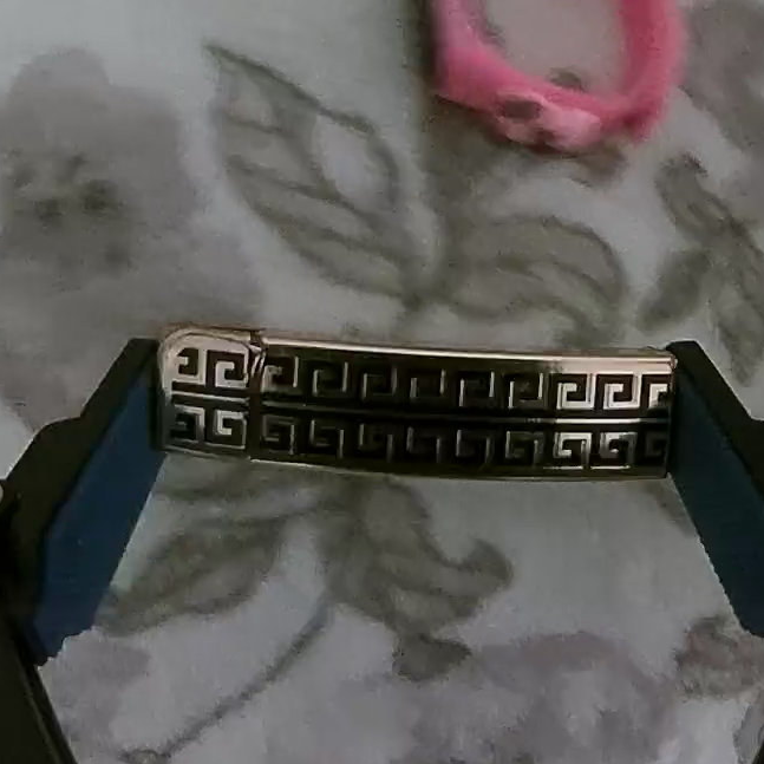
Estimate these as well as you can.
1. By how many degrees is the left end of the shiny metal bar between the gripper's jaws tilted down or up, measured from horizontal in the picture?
5 deg up.
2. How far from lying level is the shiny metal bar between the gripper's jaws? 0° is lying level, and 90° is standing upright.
5 deg.
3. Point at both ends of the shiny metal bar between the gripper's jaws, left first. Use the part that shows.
(x=152, y=380) and (x=677, y=426)
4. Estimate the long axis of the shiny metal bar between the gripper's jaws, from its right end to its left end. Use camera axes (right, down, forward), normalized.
[-0.99, -0.10, 0.03]
